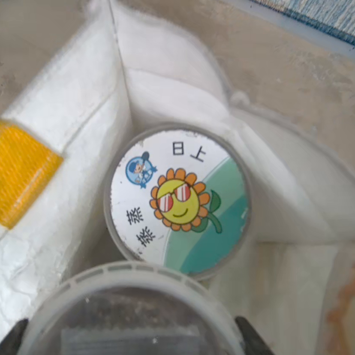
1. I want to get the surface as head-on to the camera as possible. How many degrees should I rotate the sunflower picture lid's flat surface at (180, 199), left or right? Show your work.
Normal (right, down, forward): (0.11, -0.25, -0.96)
Result: Turn it 7° left
